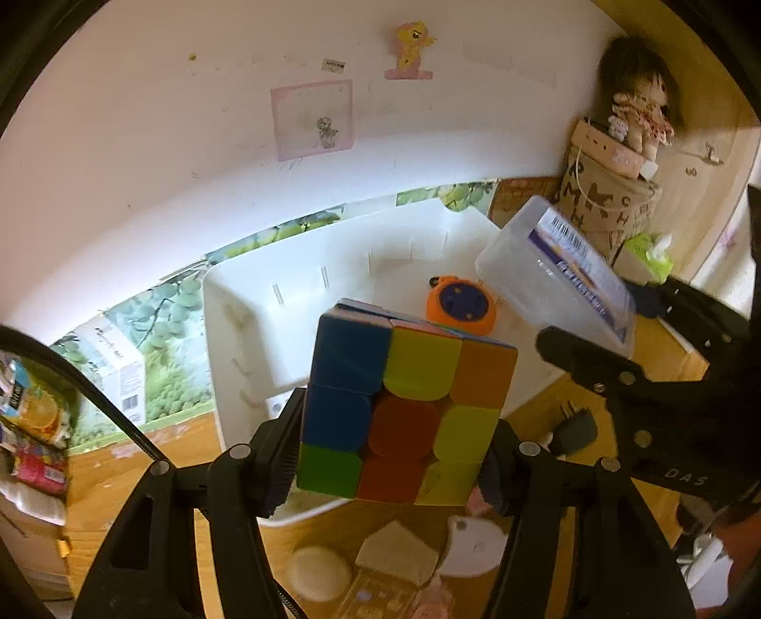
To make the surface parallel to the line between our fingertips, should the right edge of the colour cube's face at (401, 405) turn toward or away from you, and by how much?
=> Turn it 1° toward me.
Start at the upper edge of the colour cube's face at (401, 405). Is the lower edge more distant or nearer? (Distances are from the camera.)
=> More distant.
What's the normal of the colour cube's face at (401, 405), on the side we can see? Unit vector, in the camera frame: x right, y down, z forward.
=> x=0.02, y=0.10, z=-0.99
